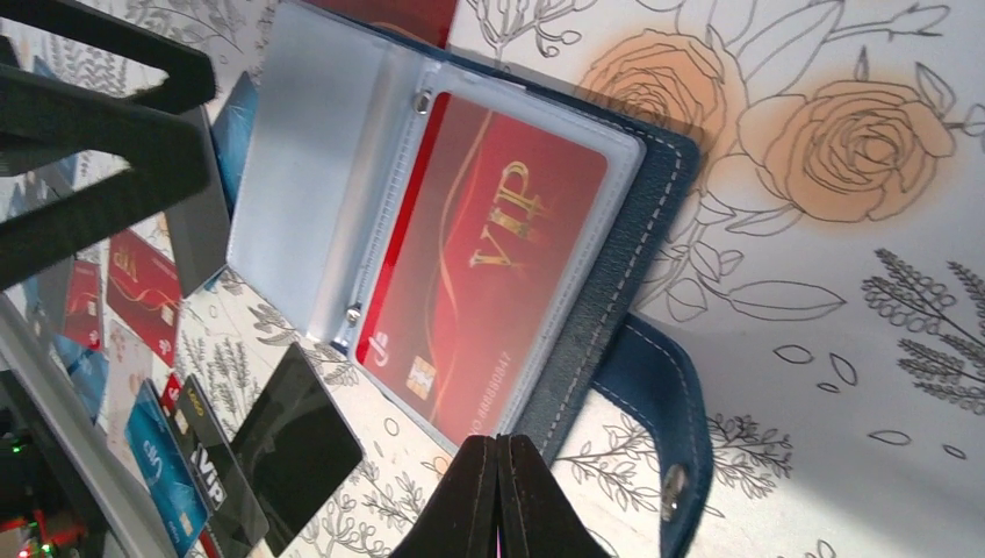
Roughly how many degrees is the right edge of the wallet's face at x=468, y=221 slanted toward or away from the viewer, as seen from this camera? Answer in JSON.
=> {"direction": "toward", "degrees": 32}
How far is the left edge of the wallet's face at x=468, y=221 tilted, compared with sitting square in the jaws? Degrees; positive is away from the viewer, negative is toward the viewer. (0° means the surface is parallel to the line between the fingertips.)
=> 28
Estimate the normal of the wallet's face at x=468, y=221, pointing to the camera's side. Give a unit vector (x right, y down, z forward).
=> [-0.50, 0.09, -0.86]
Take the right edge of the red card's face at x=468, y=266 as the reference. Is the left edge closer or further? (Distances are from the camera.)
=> further
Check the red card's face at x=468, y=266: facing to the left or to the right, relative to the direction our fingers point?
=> left
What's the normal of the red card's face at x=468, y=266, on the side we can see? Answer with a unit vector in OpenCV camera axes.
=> [-0.55, 0.07, -0.83]
